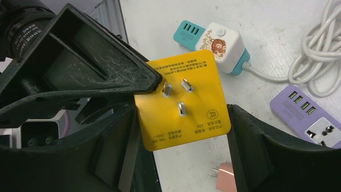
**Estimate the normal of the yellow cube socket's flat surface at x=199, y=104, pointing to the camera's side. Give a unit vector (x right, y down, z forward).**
(-0.05, -0.09, -0.99)

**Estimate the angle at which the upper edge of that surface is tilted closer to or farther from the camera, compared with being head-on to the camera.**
Farther by 3°

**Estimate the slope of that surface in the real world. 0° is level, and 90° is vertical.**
30°

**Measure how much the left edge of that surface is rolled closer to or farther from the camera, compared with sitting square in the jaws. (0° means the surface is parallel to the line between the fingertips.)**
Closer by 2°

